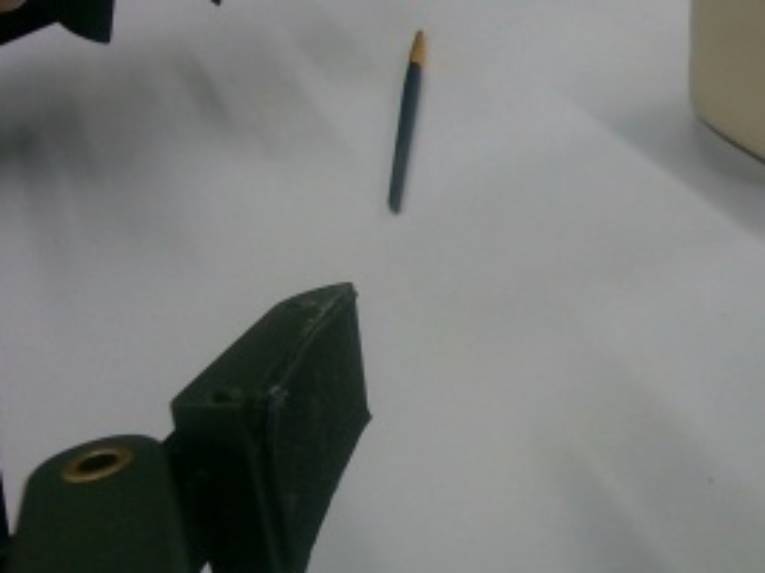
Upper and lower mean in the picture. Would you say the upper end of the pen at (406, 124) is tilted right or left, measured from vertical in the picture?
right
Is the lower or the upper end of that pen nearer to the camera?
the lower end
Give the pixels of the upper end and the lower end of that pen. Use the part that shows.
(422, 29) and (392, 212)
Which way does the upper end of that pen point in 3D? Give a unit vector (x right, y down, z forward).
x=0.12, y=-0.77, z=0.63
